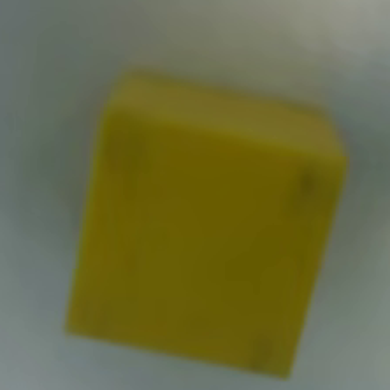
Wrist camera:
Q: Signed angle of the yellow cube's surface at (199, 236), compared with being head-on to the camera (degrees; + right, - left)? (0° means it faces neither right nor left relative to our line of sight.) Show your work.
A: Normal (right, down, forward): [-0.02, 0.34, -0.94]
Result: -1
